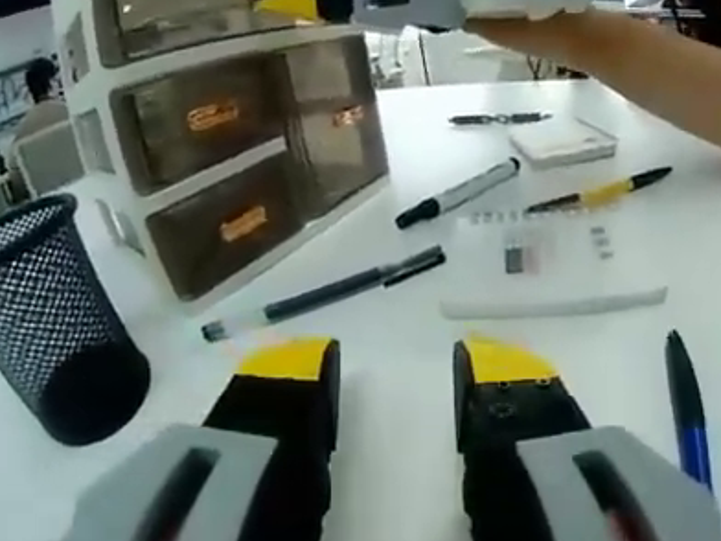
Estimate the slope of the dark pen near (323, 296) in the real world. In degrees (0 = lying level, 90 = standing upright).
2°
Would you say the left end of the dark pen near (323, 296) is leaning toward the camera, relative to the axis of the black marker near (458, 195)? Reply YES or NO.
NO
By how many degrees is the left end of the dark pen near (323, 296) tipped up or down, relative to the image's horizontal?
down by 19°
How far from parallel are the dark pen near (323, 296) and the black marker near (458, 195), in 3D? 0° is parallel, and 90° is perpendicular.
15°
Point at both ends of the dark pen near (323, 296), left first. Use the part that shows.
(201, 333) and (444, 251)
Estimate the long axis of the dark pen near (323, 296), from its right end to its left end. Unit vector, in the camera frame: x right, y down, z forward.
[-0.93, 0.34, -0.11]
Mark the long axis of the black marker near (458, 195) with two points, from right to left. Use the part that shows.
(520, 164) and (396, 224)
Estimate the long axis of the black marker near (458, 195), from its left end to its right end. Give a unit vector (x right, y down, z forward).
[0.85, -0.41, 0.34]
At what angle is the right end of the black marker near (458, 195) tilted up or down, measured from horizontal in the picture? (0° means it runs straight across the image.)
up by 26°
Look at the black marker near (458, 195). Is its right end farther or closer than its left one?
farther
